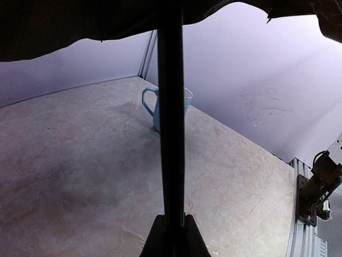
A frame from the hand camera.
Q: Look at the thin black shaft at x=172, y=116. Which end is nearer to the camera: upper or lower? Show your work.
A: Ends: upper x=170, y=0; lower x=173, y=233
Axis, lower to upper (right, down, forward): x=-0.02, y=-0.95, z=-0.32
Result: upper
